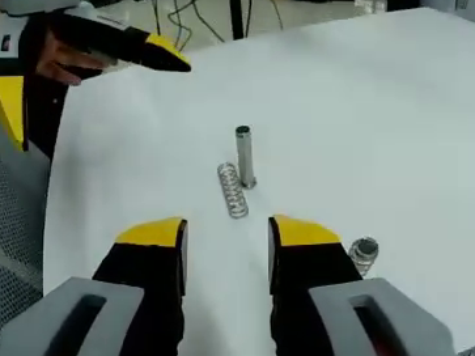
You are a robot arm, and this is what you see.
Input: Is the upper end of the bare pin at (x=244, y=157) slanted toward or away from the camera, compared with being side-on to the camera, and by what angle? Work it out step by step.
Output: Ends: upper (x=242, y=126); lower (x=247, y=188)
Axis, lower to upper (right, down, forward): [-0.08, -0.68, -0.73]
Result: 43° toward
